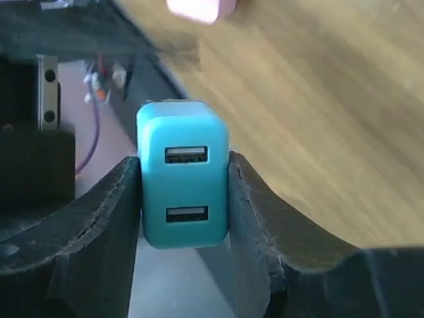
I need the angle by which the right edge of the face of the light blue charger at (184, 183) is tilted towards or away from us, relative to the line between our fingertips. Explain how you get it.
Normal (right, down, forward): x=0.08, y=0.23, z=-0.97
Line between the fingertips: x=1.00, y=-0.01, z=0.02
Result: 3° away from us
